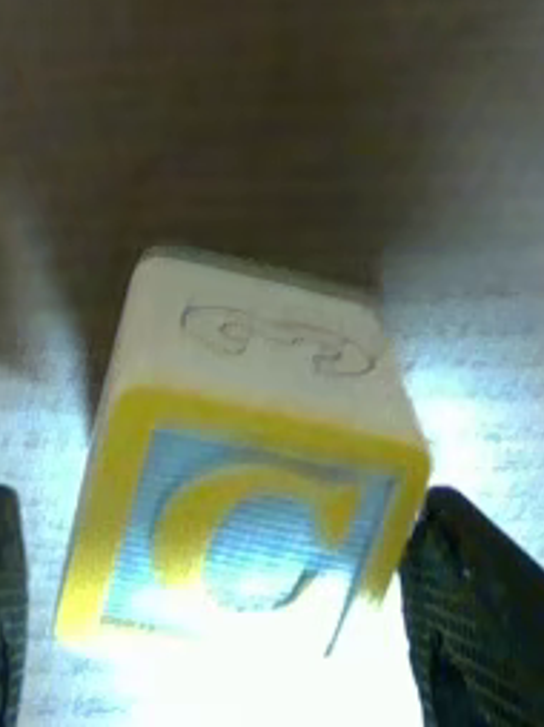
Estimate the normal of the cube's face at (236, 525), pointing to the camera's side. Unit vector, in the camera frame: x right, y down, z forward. [0.05, 0.30, -0.95]
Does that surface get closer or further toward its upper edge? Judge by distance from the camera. Closer
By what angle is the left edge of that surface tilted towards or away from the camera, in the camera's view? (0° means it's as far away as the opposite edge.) 1° towards the camera
